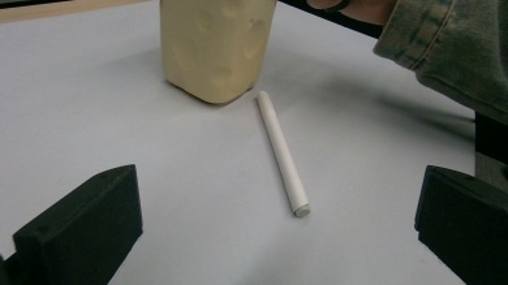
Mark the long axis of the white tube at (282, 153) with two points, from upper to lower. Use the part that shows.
(261, 91) and (303, 216)
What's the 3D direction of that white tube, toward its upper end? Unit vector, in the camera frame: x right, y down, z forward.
(-0.17, -0.68, 0.72)
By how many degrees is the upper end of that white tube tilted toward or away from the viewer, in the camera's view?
45 degrees away.
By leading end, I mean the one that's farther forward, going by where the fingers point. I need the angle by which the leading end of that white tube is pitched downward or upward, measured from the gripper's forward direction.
28 degrees up.
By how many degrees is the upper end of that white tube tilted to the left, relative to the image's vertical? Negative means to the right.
19
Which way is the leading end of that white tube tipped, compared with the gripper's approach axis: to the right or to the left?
Left.
